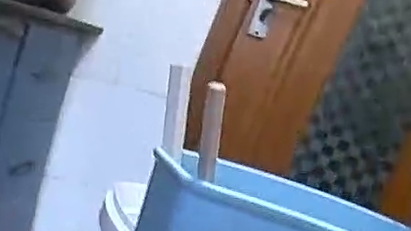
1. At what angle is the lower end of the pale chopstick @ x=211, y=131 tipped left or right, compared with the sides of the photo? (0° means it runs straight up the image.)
Left by 7°
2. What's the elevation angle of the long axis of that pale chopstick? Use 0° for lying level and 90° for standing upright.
66°
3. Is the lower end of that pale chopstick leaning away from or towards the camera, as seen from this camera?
Away
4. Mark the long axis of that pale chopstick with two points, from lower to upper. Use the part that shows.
x=205, y=180 and x=217, y=82
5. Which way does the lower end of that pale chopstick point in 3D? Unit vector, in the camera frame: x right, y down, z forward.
x=-0.10, y=0.90, z=0.42
